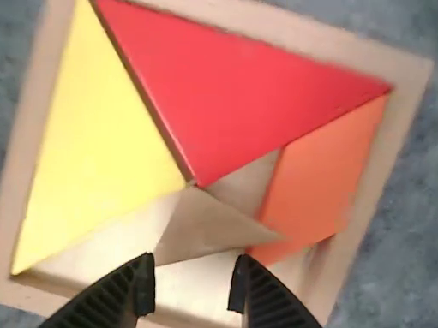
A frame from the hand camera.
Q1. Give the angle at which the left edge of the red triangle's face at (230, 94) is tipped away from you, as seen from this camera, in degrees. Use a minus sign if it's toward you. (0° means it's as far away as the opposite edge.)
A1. -5

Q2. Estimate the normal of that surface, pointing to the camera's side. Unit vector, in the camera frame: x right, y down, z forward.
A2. (0.07, 0.06, -1.00)

